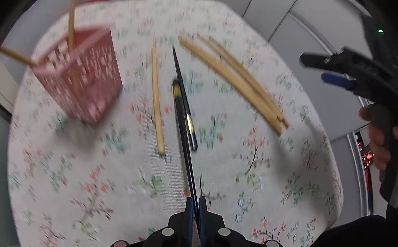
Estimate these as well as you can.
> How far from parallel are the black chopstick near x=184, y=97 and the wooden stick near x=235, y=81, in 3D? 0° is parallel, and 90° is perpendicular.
29°.
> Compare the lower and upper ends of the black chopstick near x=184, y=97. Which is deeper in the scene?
Upper.
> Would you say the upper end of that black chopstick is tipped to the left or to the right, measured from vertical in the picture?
Left.
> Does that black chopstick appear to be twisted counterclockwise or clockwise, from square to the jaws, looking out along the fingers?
CCW.
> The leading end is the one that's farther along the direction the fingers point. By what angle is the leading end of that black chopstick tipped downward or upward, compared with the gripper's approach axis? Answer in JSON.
{"direction": "up", "degrees": 61}
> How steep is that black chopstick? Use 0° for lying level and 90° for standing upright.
2°.
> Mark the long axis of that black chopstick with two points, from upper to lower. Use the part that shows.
x=172, y=46 and x=196, y=150
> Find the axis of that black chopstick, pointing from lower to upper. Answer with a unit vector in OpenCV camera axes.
(-0.21, -0.86, 0.47)
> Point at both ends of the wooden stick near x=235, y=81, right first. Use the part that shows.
x=283, y=132 and x=179, y=39
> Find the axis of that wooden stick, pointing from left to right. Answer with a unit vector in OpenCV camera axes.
(0.65, 0.71, -0.27)
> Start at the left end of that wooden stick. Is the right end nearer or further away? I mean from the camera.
Nearer.
